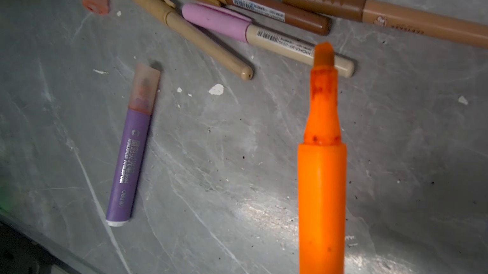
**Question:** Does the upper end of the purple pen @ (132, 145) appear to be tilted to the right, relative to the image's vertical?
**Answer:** Yes

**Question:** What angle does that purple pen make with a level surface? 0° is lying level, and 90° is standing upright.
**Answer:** 0°

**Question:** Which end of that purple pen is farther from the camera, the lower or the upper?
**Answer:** Lower

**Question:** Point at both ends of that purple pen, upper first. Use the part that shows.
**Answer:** (148, 66) and (115, 226)

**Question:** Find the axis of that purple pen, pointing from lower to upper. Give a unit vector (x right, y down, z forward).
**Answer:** x=0.28, y=-0.96, z=-0.07

